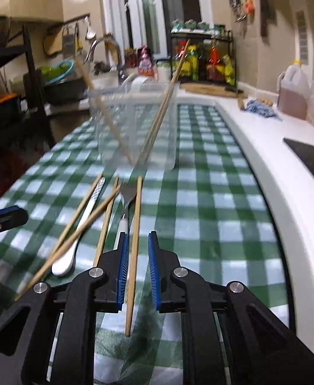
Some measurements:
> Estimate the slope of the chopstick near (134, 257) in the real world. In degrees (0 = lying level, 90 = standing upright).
0 degrees.
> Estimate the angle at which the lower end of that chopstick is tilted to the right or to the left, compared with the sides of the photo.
5 degrees left.
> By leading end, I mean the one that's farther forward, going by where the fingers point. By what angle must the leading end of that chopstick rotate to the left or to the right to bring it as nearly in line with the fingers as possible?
Turn it 4 degrees left.
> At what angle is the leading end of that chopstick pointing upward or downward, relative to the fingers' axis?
26 degrees up.
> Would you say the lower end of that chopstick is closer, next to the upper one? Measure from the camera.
Yep.
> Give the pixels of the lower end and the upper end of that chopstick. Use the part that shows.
(127, 336) and (140, 176)
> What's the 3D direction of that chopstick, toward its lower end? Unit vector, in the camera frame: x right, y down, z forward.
[0.02, 0.65, -0.76]
